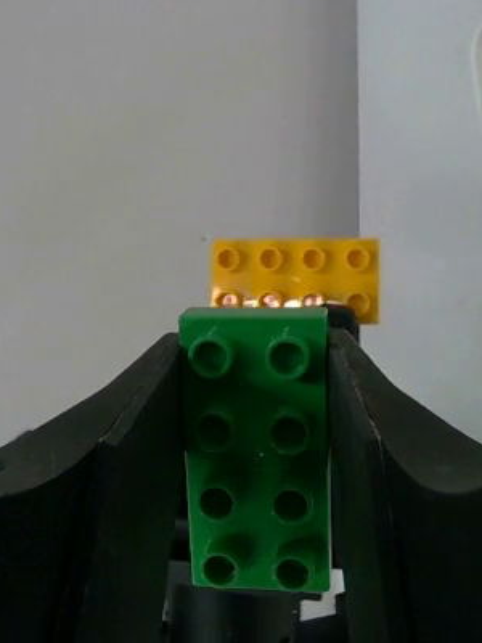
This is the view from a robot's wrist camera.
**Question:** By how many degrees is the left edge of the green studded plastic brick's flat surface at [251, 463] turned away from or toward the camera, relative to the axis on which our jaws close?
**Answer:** 4 degrees away.

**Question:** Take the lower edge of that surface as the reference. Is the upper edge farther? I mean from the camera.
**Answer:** No.

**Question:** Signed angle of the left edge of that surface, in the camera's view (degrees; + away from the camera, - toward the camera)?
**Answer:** 8

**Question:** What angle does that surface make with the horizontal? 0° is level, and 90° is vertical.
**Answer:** 68 degrees.

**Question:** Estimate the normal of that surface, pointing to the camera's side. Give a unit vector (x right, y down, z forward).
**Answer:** (-0.14, 0.16, -0.98)

